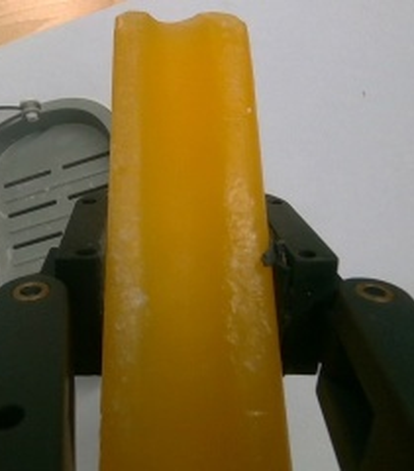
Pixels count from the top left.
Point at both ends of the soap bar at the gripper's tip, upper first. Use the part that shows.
(176, 8) and (198, 470)
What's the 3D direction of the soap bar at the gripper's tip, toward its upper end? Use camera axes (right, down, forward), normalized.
[-0.06, -0.94, 0.33]
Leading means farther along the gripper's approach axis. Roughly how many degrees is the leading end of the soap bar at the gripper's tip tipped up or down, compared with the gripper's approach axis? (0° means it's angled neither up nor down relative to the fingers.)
Up by 53 degrees
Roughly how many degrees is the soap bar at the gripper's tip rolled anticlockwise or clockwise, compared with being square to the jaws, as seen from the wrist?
Anticlockwise by 1 degree
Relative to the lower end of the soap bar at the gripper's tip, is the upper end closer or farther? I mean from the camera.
Farther
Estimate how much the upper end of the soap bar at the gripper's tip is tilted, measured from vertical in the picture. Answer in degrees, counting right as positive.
-3
